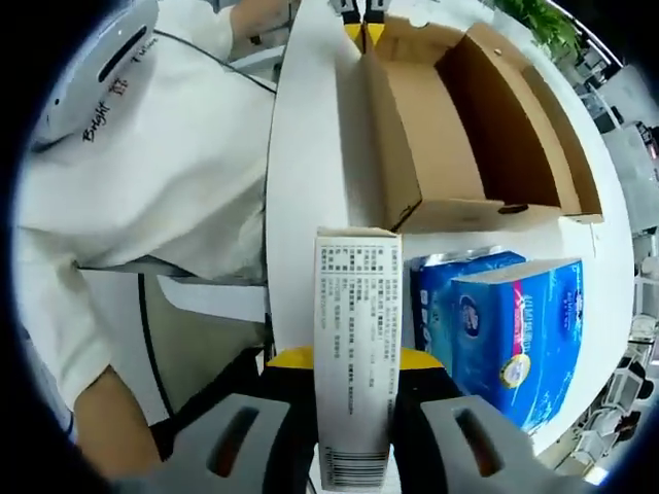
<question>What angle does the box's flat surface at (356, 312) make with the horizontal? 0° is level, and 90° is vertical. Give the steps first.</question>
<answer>Normal (right, down, forward): (-0.10, -0.18, -0.98)
Up: (-0.05, -0.14, -0.99)
Result: 3 degrees</answer>
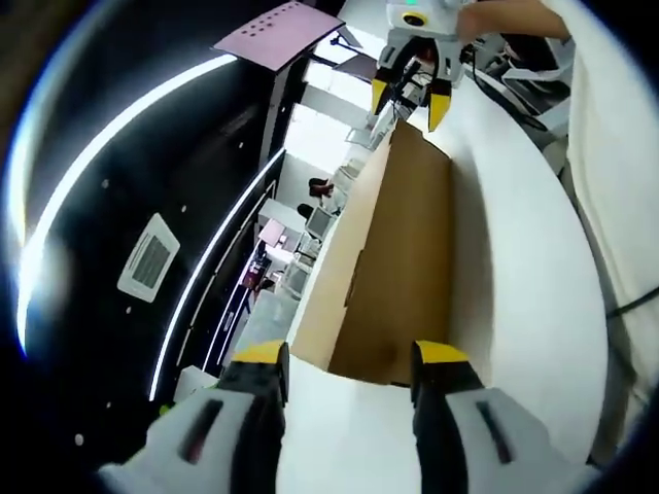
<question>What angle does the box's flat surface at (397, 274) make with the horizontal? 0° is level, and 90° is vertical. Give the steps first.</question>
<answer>Normal (right, down, forward): (0.39, -0.35, -0.85)
Up: (-0.90, -0.42, -0.13)
Result: 85 degrees</answer>
